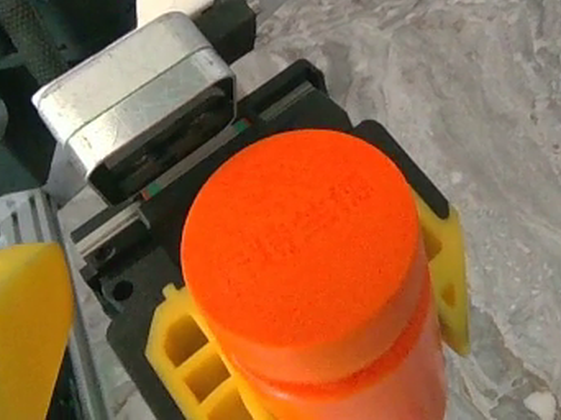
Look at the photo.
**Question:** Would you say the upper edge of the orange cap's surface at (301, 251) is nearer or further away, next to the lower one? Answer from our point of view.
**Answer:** further away

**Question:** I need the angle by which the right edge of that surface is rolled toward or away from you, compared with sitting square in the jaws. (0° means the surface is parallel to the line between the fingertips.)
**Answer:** 7 degrees toward me

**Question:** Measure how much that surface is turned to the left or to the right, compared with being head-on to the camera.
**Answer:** 10 degrees to the left

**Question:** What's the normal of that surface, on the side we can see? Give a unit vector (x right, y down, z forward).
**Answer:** x=-0.18, y=-0.52, z=-0.84

